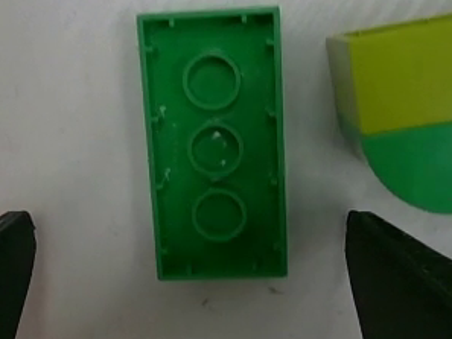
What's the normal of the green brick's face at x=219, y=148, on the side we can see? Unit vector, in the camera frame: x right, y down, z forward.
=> x=-0.02, y=0.22, z=-0.97
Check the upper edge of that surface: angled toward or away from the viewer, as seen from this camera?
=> toward
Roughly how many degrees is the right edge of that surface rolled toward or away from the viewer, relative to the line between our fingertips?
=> toward by 3°
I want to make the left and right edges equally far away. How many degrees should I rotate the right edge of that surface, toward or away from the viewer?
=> turn it away from the viewer by 2°
